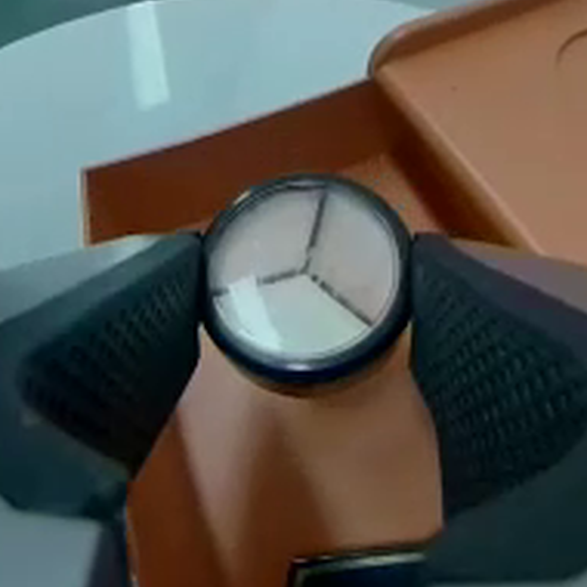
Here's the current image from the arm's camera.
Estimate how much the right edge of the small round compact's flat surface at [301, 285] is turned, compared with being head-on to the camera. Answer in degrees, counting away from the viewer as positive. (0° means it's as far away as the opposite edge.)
-3
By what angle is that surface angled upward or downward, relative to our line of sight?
Up by 10 degrees.
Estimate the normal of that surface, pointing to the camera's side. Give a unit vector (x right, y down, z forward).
x=-0.07, y=-0.15, z=-0.99
